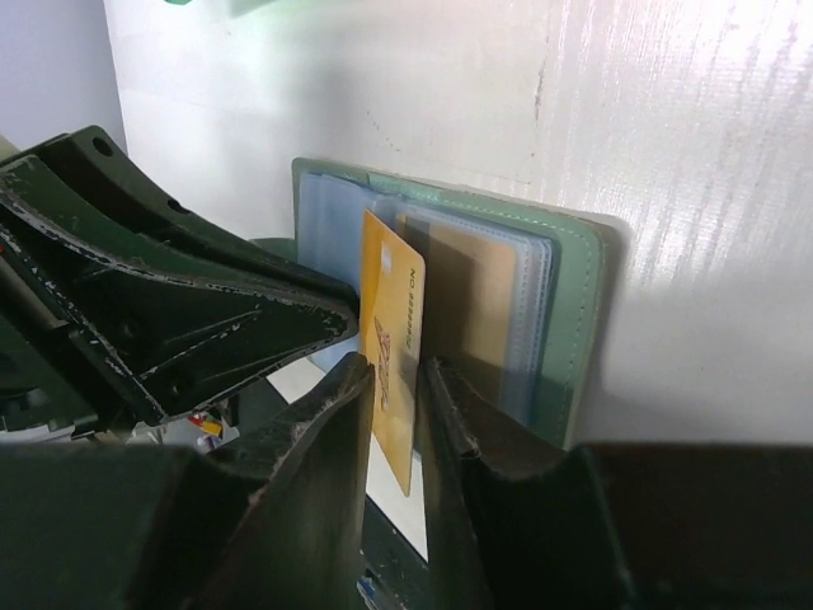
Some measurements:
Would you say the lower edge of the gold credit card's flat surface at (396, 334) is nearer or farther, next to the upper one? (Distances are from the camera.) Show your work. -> Normal (right, down, forward): (-0.91, 0.08, -0.41)
Result: Farther
